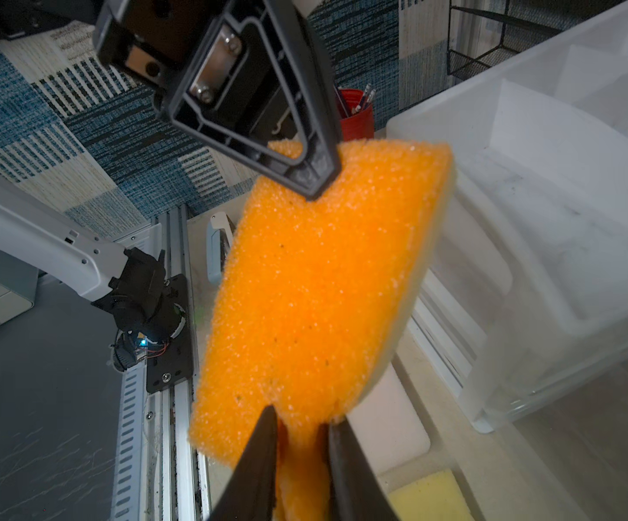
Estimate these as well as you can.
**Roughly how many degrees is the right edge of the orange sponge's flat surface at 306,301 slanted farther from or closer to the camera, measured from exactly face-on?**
31 degrees closer to the camera.

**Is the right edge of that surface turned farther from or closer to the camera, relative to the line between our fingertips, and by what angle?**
31 degrees closer to the camera.

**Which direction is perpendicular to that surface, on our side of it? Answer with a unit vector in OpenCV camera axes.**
(-0.48, -0.22, -0.85)

